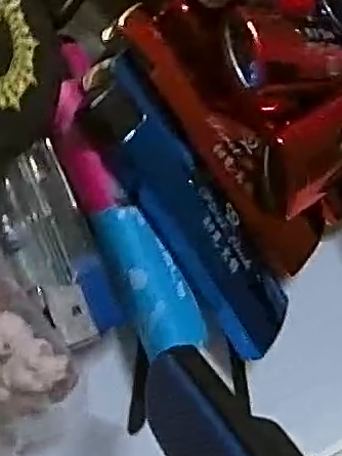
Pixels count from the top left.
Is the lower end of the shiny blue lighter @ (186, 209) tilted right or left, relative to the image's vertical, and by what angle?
33 deg right
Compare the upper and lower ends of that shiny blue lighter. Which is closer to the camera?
the upper end
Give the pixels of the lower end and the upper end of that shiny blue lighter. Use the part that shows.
(270, 350) and (91, 74)
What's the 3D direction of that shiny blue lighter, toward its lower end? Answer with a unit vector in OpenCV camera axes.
(0.53, 0.76, 0.37)
